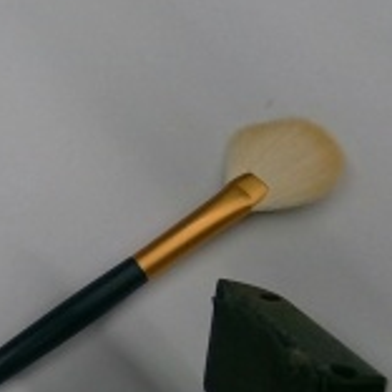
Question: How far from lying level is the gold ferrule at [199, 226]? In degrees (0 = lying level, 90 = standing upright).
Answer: 0 degrees.

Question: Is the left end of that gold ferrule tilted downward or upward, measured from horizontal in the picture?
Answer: Down.

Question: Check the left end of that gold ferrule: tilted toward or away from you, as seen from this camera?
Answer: Toward.

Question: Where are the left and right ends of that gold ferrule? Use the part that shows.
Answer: [140, 267] and [263, 181]

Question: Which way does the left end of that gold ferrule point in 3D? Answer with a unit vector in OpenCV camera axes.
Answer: [-0.77, 0.55, -0.32]

